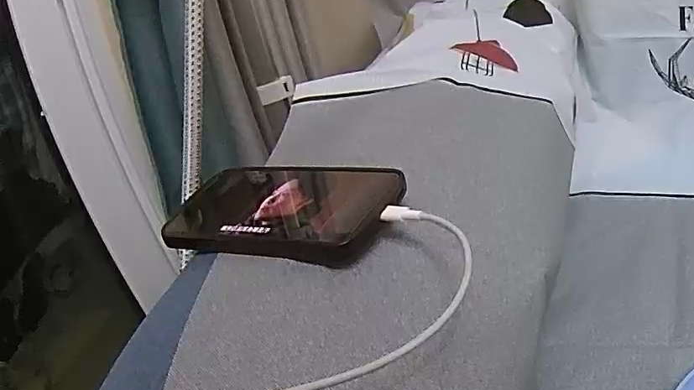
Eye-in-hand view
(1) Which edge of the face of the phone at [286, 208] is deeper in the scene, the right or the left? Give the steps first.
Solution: Normal (right, down, forward): [-0.26, -0.83, -0.49]
Result: The left edge.
